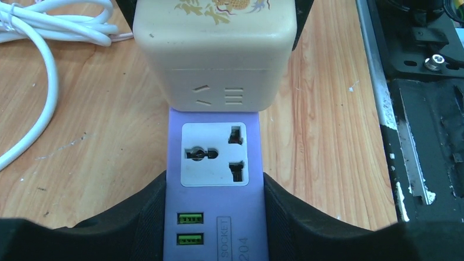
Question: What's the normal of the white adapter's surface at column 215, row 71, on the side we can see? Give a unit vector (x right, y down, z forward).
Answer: [0.00, 0.92, -0.39]

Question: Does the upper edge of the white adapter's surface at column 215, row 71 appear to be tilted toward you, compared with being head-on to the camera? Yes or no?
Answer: Yes

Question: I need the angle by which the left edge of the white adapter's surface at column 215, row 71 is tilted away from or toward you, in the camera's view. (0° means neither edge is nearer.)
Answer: Away from me by 3 deg

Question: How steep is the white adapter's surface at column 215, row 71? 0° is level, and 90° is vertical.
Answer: 83 deg

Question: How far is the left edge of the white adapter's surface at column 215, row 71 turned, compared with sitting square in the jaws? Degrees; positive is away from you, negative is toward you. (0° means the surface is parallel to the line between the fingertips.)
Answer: 0

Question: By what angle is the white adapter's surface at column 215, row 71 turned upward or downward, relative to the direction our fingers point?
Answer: Downward by 20 deg

